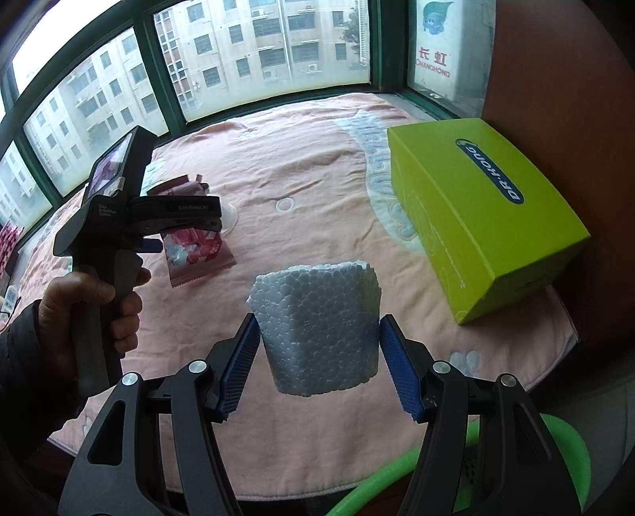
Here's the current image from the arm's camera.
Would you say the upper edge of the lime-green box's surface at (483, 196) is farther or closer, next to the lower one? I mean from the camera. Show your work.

Normal (right, down, forward): [-0.23, -0.56, -0.80]
Result: farther

